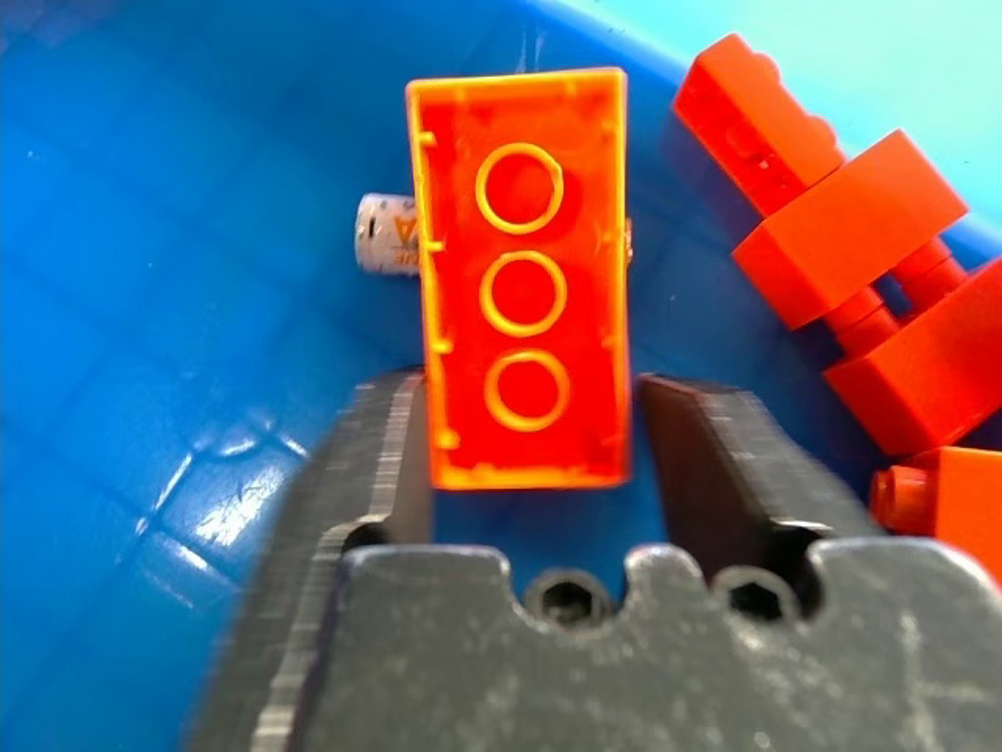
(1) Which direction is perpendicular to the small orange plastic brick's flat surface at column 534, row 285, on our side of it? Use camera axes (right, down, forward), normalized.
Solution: (-0.06, 0.10, -0.99)
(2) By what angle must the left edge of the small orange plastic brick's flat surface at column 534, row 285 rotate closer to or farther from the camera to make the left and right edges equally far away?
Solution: 0°
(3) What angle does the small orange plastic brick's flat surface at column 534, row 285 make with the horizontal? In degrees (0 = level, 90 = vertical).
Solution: 17°
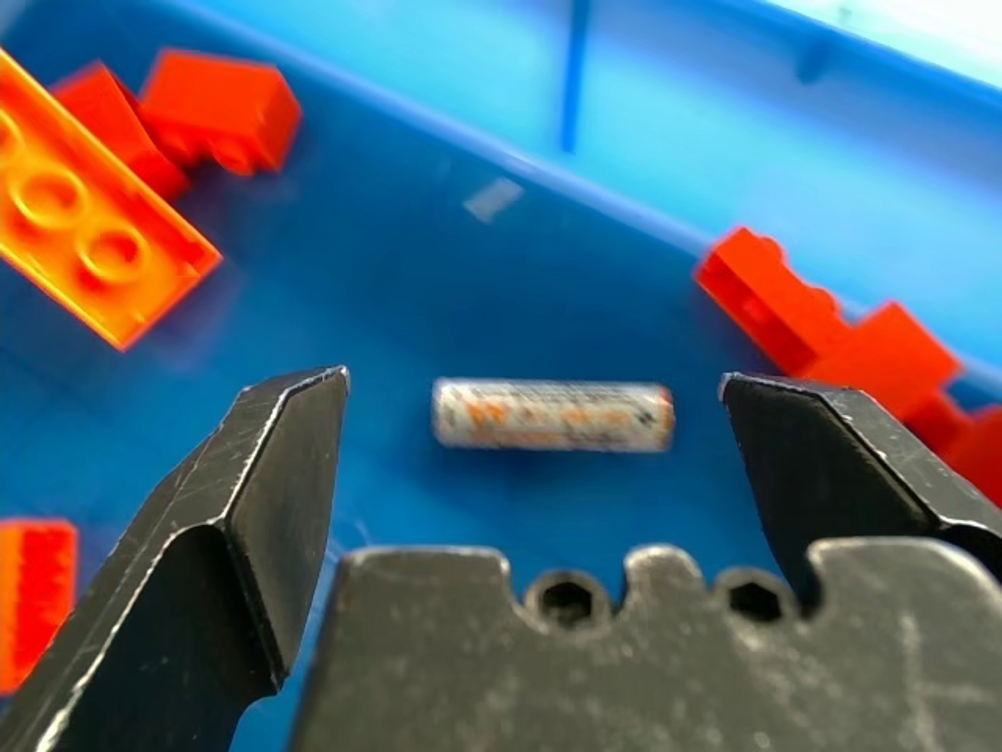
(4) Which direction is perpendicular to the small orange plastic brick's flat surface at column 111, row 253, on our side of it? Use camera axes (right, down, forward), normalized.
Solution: (0.57, -0.01, -0.82)
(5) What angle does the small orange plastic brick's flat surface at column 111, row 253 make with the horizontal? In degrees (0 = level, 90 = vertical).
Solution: 39°
